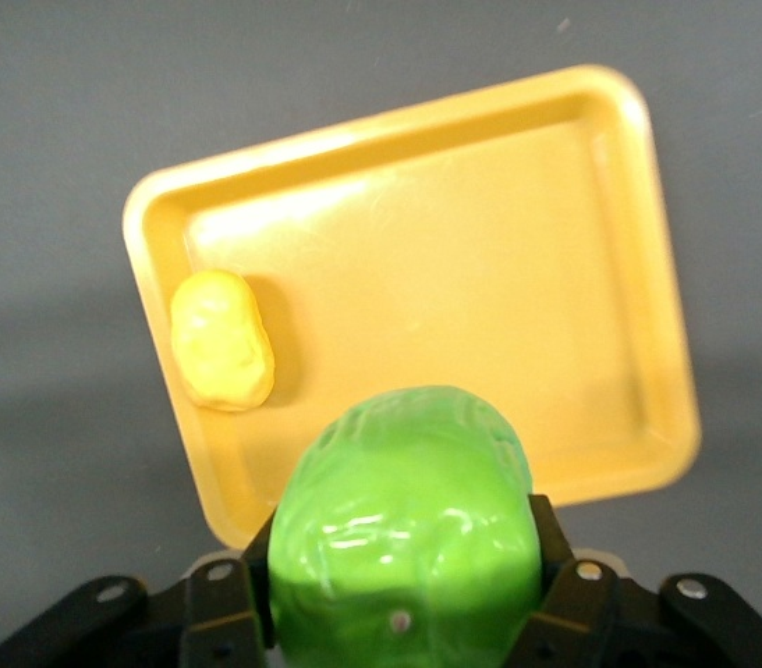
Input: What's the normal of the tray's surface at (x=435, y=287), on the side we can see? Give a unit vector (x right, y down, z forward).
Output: (-0.15, 0.13, -0.98)
